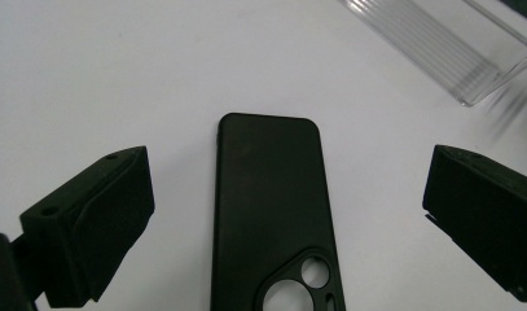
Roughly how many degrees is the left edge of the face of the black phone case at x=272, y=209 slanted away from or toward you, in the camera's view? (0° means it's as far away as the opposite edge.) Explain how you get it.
Normal (right, down, forward): x=0.17, y=-0.46, z=-0.87
Result: Toward me by 12 degrees
